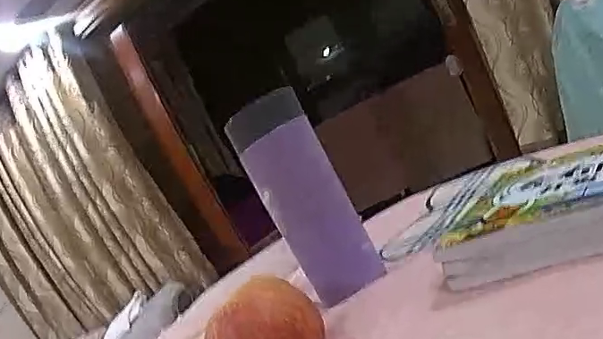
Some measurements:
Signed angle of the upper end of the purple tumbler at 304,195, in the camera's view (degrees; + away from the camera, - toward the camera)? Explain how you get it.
Ends: upper 256,99; lower 355,293
Axis, lower to upper (right, down, forward): [-0.47, -0.88, -0.04]
Result: -5
